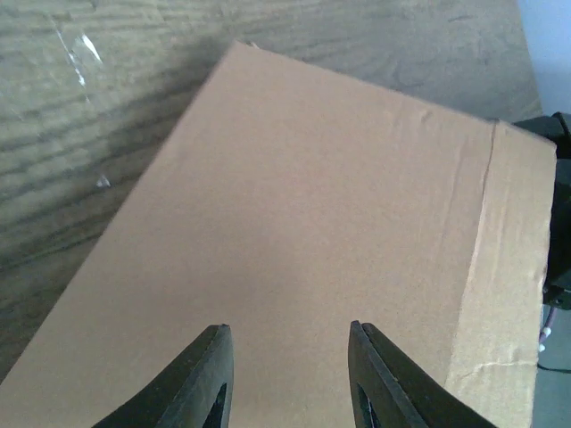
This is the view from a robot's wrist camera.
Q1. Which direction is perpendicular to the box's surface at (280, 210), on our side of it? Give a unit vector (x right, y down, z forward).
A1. [0.02, -0.35, -0.94]

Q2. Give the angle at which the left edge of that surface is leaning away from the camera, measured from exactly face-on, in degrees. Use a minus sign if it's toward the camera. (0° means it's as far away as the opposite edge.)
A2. 0

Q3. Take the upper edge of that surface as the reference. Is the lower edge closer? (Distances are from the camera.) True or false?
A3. True.

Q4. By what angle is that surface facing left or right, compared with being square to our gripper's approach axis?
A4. Right by 3°.

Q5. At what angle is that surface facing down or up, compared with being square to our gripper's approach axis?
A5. Up by 45°.

